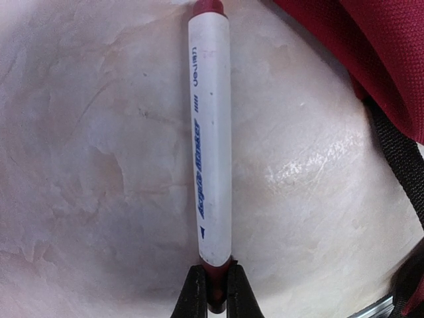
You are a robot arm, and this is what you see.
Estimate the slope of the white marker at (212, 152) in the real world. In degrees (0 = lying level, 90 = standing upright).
1 deg
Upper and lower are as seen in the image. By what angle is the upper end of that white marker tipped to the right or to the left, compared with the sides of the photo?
2 deg left
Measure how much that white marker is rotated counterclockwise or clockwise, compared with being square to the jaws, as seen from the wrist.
0 deg
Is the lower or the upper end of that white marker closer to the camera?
upper
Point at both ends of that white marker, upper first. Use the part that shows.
(207, 0) and (216, 304)
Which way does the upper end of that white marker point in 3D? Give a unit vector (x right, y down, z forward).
(-0.03, -0.97, -0.26)
